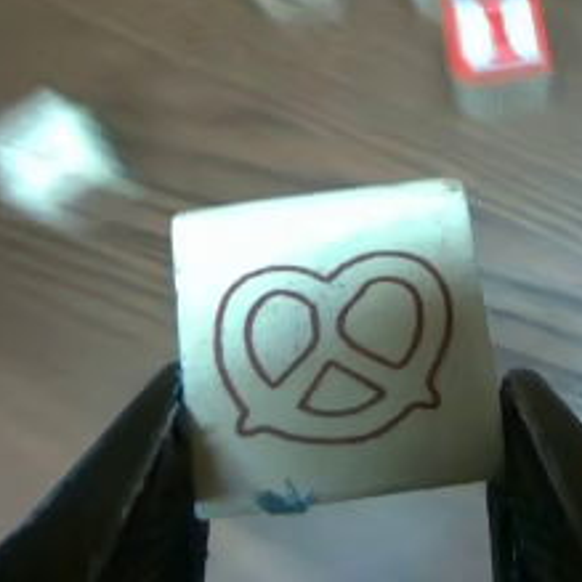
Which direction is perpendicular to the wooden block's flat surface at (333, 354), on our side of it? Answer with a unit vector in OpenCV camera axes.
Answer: (-0.04, -0.10, -0.99)
